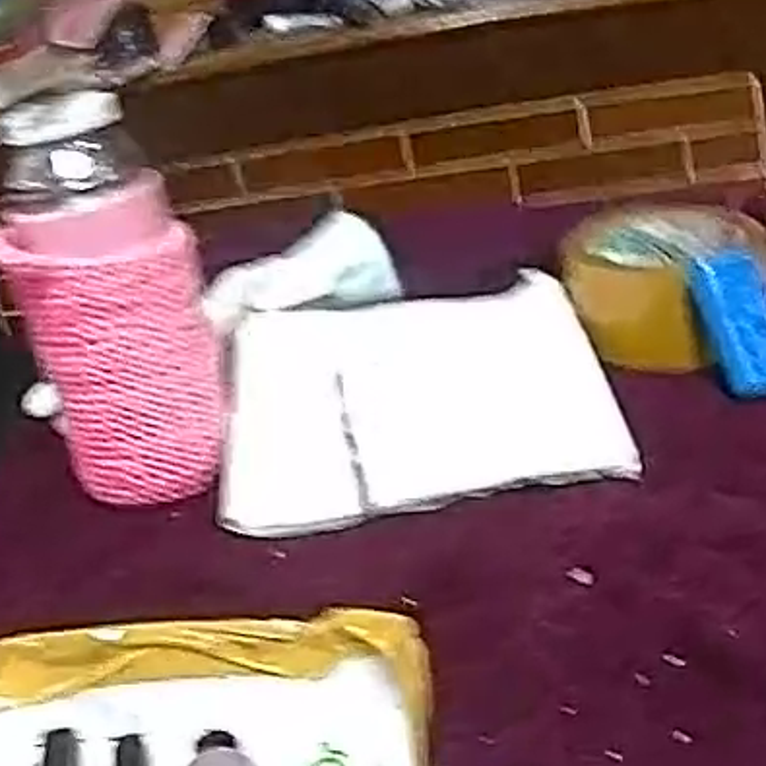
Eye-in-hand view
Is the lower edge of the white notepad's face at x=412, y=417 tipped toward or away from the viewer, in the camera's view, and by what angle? 59° toward the viewer
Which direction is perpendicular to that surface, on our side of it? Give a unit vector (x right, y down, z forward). (-0.15, -0.87, -0.48)
